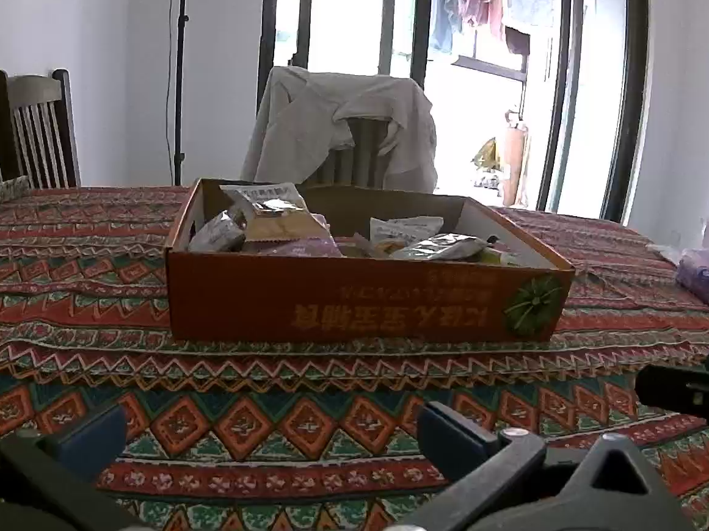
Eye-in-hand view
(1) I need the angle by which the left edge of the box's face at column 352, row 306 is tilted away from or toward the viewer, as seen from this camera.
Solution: toward by 14 deg
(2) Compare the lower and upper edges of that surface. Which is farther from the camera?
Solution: lower
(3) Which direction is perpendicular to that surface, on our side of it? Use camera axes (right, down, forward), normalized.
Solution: [0.21, 0.44, -0.87]
